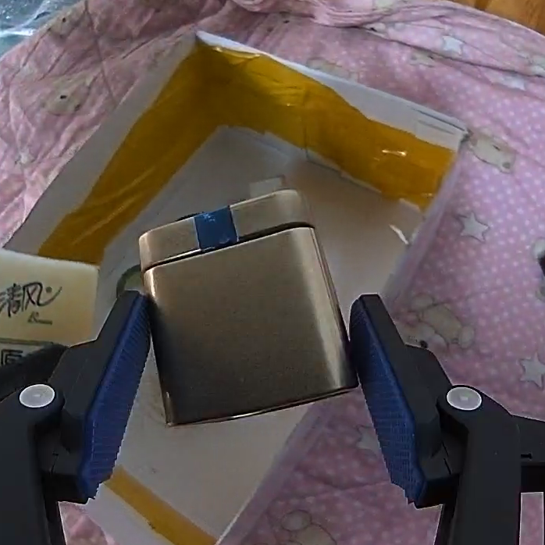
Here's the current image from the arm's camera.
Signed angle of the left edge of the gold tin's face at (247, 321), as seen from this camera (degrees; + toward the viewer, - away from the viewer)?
-15
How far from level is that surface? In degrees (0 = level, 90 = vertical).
18 deg
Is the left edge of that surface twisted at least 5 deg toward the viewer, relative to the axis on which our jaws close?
no
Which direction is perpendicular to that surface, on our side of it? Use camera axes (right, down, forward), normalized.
x=-0.21, y=-0.11, z=-0.97
